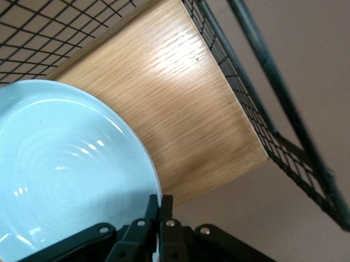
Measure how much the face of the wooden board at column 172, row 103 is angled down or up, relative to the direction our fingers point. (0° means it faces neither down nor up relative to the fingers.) down by 8 degrees
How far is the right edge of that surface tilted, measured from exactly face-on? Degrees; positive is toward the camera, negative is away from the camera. 6
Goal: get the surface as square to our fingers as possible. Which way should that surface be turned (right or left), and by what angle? turn it right by 6 degrees
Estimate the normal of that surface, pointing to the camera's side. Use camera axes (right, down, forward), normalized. x=-0.09, y=0.25, z=-0.96
